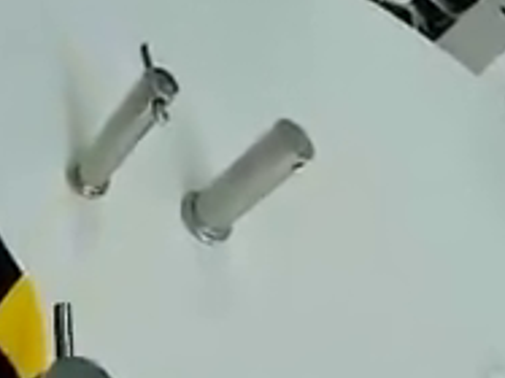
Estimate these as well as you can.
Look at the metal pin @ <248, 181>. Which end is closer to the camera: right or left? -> The right end.
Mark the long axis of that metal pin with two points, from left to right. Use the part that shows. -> <192, 231> and <303, 131>
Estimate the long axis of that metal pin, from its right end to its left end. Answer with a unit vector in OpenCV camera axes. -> [-0.63, 0.54, 0.56]
